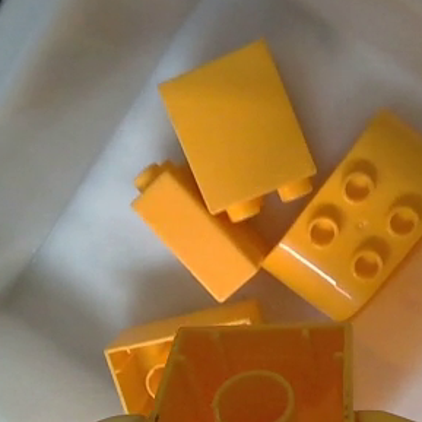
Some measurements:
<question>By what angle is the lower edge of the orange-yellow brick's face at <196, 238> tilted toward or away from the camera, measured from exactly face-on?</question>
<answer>away from the camera by 15 deg</answer>
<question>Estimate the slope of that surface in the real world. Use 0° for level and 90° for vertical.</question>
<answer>4 deg</answer>
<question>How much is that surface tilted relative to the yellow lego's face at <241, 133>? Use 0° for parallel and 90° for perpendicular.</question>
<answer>4 deg</answer>
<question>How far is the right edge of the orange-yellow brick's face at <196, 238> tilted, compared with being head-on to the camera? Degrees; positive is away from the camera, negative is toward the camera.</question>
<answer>-10</answer>
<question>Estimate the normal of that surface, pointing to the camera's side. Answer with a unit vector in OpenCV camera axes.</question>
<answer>(-0.15, 0.20, -0.97)</answer>
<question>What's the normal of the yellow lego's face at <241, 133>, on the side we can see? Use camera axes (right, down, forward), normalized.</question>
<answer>(-0.15, 0.14, -0.98)</answer>
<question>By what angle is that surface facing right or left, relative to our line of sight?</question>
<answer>left by 6 deg</answer>
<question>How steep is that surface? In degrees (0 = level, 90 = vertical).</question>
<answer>1 deg</answer>
